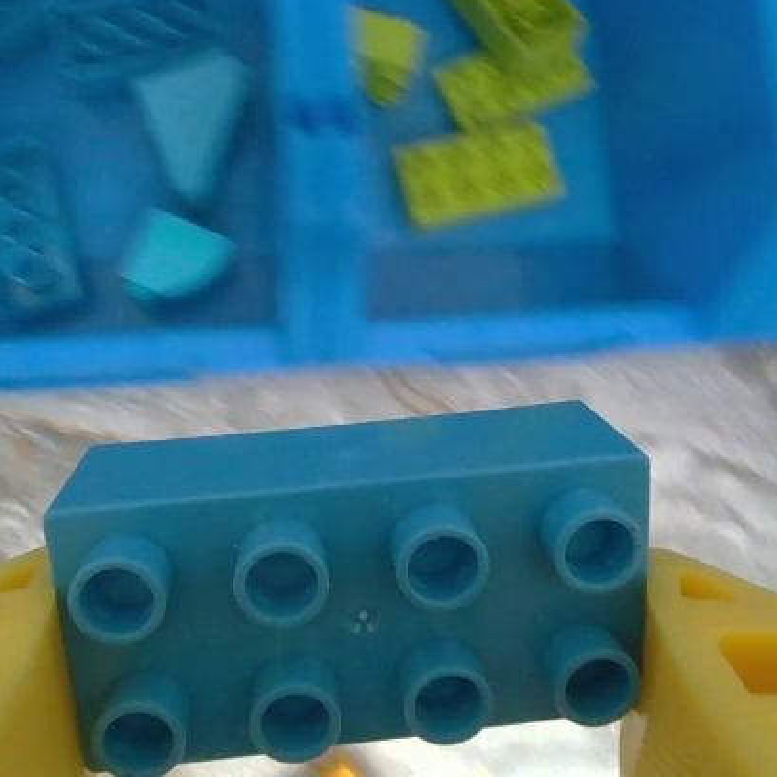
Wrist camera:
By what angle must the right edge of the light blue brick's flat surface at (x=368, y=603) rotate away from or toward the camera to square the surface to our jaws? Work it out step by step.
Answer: Normal (right, down, forward): (0.11, 0.24, -0.97)
Line between the fingertips: (1.00, -0.01, 0.04)
Result: Turn it toward the camera by 4 deg
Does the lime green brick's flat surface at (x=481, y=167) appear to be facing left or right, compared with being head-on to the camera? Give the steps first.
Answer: Normal (right, down, forward): (0.18, 0.01, -0.98)
Result: Right
